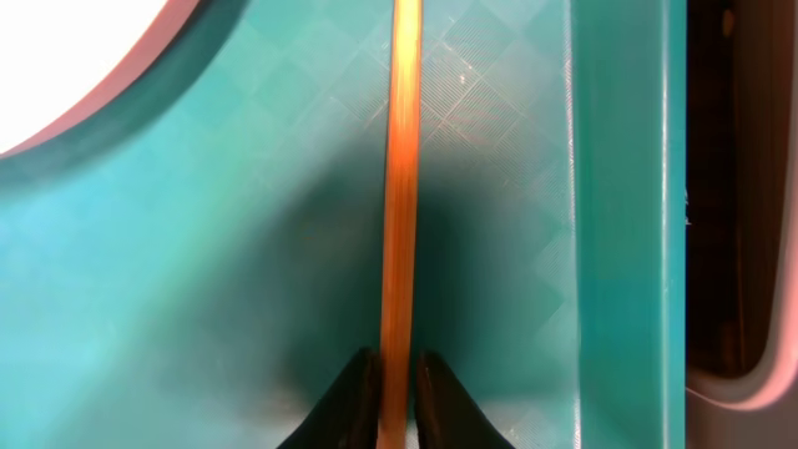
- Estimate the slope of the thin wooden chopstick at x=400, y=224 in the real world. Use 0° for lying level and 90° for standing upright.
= 2 degrees
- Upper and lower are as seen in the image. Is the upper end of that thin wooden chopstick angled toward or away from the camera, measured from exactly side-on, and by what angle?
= 4 degrees toward the camera
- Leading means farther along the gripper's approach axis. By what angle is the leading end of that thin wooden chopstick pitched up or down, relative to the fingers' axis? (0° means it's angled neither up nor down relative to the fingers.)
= 68 degrees up
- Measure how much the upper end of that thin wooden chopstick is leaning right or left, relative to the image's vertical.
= 2 degrees right
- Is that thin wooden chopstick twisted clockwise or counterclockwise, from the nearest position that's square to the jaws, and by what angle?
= 1 degree clockwise
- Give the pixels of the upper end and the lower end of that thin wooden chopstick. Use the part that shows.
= x=406, y=0 and x=393, y=448
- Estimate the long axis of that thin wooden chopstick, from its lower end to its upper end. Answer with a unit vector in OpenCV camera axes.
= x=0.03, y=-1.00, z=-0.05
